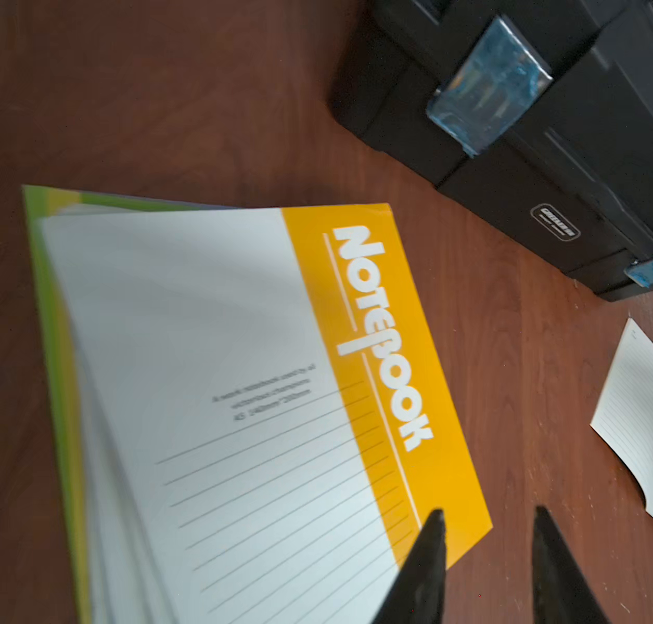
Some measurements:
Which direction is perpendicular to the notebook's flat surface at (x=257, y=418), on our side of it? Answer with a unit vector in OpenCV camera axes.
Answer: [0.30, -0.26, -0.92]
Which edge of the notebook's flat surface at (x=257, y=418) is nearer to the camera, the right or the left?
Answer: the left edge
